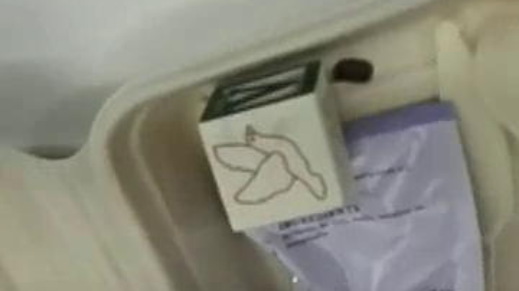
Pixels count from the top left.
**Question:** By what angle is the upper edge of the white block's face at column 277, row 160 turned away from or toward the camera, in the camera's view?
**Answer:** Toward the camera by 23°.

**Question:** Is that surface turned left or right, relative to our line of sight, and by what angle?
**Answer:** Left by 6°.

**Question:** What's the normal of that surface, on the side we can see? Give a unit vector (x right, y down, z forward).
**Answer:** [-0.11, 0.37, -0.92]

